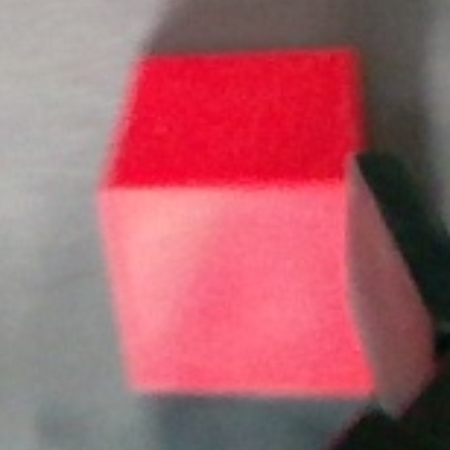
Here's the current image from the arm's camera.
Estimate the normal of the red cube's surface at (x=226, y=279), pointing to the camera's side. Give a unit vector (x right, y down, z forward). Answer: (-0.09, 0.58, -0.81)
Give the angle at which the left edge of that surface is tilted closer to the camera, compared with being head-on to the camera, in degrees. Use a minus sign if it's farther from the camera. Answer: -7
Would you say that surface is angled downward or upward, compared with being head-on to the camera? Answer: downward
